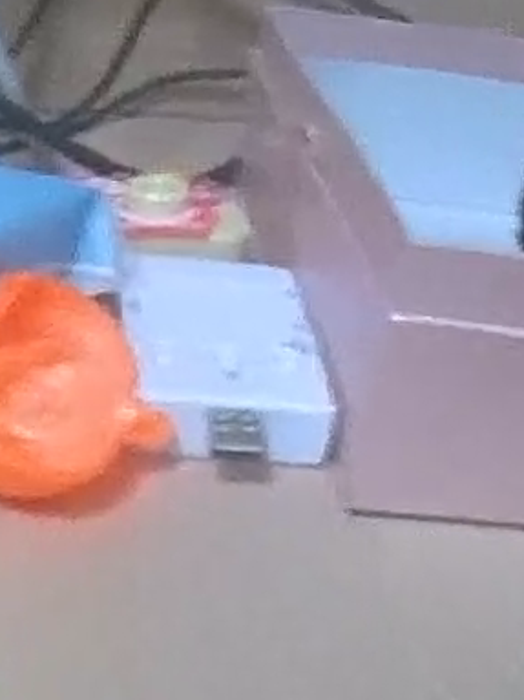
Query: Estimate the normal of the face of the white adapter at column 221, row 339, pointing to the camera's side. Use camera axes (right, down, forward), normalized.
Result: (0.15, -0.87, -0.48)
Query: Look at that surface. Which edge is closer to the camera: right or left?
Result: The left edge
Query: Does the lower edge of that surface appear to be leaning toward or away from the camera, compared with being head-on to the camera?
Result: Toward the camera
